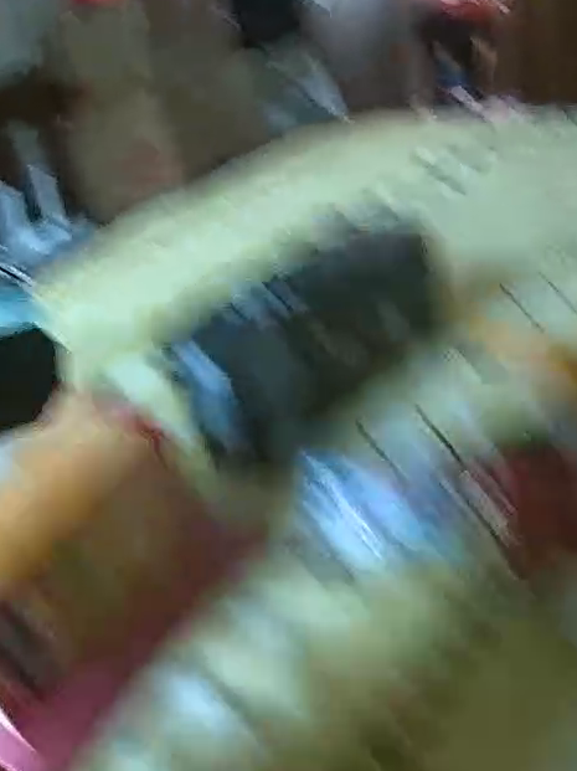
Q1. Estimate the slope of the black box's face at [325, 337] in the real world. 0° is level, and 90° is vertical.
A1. 89°

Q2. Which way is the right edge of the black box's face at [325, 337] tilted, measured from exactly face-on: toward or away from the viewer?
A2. Away

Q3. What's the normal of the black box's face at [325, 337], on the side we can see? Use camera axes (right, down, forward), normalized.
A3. (0.70, 0.07, -0.71)

